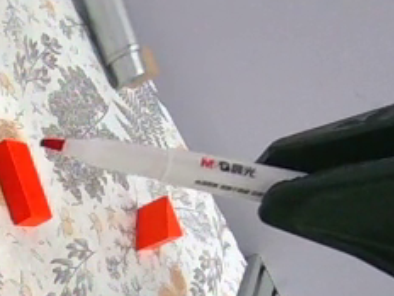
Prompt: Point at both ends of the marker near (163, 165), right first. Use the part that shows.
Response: (297, 190) and (41, 142)

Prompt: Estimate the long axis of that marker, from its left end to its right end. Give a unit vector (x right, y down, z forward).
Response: (0.95, 0.24, 0.19)

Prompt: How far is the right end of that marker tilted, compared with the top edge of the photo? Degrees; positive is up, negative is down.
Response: -11

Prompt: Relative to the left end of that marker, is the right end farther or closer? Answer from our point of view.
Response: Farther

